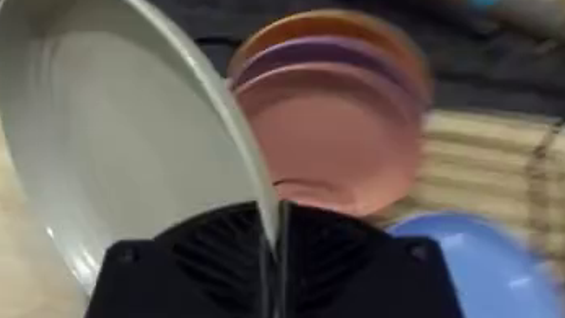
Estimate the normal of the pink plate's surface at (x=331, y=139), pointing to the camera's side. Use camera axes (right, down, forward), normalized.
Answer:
x=-0.14, y=0.64, z=-0.76
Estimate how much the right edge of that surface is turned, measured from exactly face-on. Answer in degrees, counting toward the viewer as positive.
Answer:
6
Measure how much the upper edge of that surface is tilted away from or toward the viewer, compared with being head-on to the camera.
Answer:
38° toward the viewer
